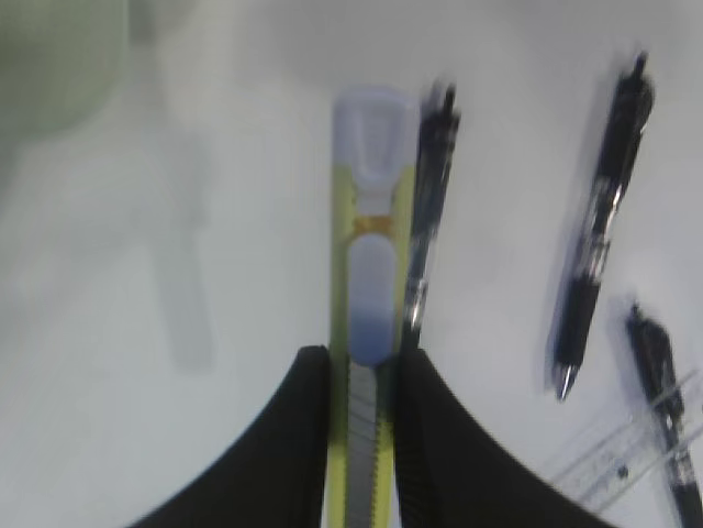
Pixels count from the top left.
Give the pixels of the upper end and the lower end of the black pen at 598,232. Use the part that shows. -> 642,53 and 557,399
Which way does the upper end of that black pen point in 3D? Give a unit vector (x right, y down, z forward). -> x=0.19, y=-0.97, z=-0.14
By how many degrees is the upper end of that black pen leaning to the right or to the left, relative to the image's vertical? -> to the right by 14 deg
